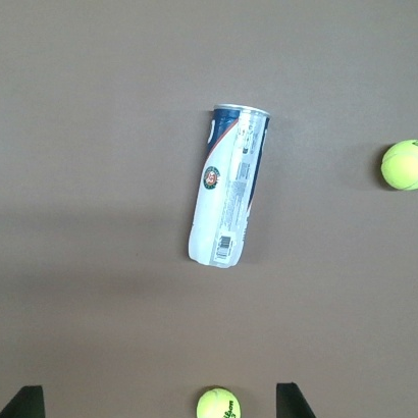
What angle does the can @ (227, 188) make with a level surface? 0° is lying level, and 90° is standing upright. 0 degrees.
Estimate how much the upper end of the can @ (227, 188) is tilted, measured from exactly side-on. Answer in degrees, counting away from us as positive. -2
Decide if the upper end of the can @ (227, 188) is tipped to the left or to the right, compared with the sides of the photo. To the right.
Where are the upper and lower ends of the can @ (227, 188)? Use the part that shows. (244, 106) and (210, 266)
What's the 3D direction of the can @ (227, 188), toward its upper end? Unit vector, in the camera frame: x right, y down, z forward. (0.20, -0.97, -0.10)
